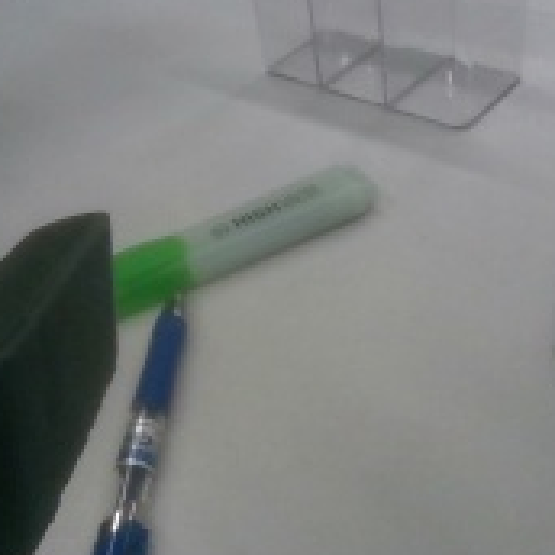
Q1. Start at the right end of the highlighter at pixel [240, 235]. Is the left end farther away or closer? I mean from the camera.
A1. Closer.

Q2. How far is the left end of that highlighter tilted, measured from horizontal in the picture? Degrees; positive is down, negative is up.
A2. 23

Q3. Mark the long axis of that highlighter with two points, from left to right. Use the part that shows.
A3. [107, 291] and [370, 180]

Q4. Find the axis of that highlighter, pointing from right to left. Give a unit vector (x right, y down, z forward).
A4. (-0.89, 0.40, -0.21)

